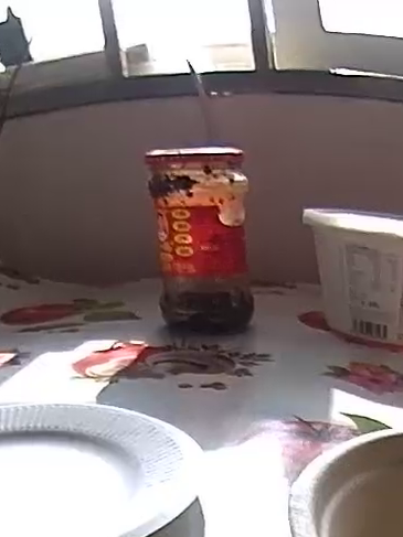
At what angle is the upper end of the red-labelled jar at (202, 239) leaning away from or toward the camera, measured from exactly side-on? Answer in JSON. {"direction": "toward", "degrees": 8}
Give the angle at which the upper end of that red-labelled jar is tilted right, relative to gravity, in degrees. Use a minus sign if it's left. -1
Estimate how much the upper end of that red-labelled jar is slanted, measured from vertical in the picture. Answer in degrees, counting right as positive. -6
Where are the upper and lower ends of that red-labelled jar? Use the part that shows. (191, 147) and (210, 333)
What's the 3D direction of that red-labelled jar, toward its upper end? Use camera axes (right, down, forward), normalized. x=-0.07, y=-0.98, z=-0.18
